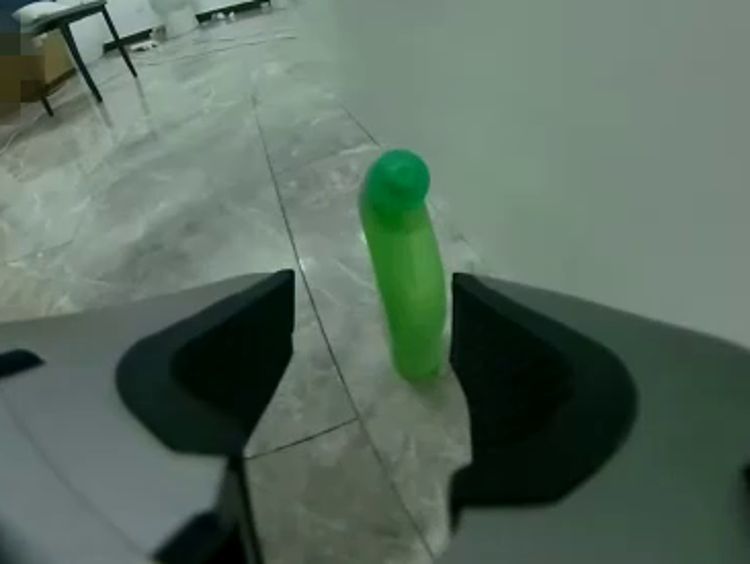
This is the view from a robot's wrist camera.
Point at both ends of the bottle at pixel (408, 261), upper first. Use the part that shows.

(390, 150) and (425, 382)

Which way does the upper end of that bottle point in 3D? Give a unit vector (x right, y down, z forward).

(-0.16, -0.67, -0.73)

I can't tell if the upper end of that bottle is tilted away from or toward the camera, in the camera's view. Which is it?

Toward the camera.

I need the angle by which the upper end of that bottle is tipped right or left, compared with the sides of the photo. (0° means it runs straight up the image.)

9° left.

